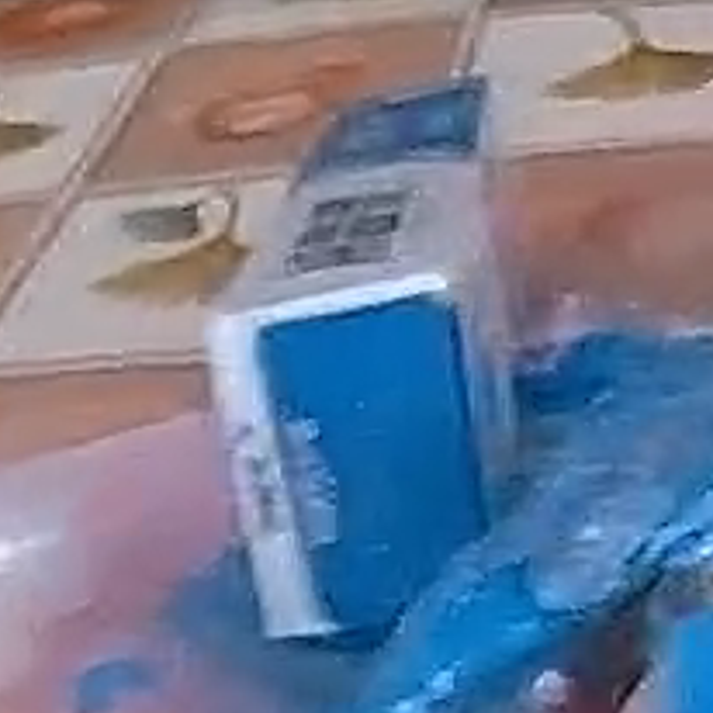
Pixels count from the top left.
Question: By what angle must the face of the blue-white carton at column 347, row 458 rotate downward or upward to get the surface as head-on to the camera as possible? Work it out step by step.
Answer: Normal (right, down, forward): x=-0.07, y=0.23, z=-0.97
Result: turn it 16 degrees upward

